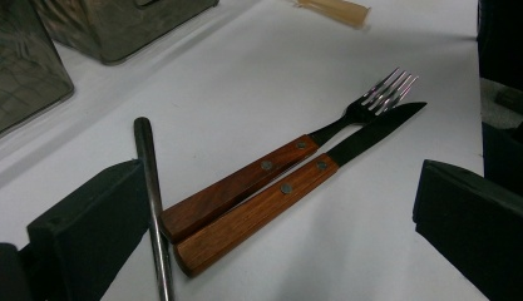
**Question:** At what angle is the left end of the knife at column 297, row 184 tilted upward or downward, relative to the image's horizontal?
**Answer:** 35° downward

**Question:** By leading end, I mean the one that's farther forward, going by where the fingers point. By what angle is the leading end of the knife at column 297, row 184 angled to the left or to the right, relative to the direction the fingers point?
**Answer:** 52° to the right

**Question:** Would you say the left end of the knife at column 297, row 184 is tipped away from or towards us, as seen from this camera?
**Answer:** towards us

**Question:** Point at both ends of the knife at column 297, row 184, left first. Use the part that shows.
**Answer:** column 179, row 265 and column 421, row 98

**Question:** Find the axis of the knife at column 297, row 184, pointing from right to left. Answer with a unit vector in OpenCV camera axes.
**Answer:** [-0.76, 0.42, -0.50]

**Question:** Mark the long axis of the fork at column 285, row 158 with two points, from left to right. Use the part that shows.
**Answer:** column 163, row 232 and column 415, row 78

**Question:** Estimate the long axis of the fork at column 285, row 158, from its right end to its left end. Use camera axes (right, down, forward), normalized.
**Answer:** [-0.75, 0.42, -0.52]

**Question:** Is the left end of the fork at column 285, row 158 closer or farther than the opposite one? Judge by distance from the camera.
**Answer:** closer

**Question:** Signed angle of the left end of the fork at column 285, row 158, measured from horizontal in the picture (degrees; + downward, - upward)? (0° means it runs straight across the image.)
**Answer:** 31

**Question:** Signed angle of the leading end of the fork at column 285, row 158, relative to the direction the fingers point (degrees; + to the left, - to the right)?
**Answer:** -51

